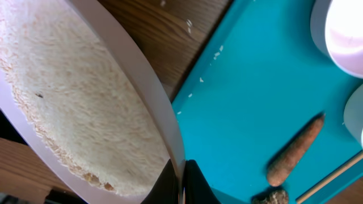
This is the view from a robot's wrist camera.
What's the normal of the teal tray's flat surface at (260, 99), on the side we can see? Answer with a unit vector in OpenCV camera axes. (-0.05, 0.42, -0.91)
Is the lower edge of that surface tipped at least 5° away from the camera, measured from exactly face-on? yes
